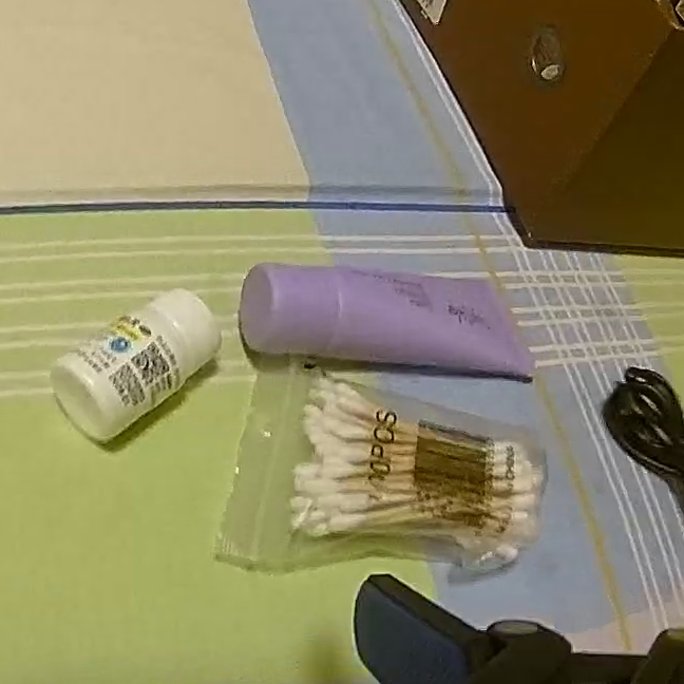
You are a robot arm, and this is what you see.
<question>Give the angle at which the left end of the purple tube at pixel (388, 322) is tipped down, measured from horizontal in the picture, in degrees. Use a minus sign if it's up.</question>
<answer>-7</answer>
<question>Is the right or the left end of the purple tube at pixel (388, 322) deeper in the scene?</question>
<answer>the right end</answer>
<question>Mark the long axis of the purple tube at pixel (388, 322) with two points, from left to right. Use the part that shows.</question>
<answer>(238, 305) and (536, 342)</answer>
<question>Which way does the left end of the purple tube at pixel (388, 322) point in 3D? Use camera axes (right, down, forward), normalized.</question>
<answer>(-0.86, -0.08, -0.50)</answer>
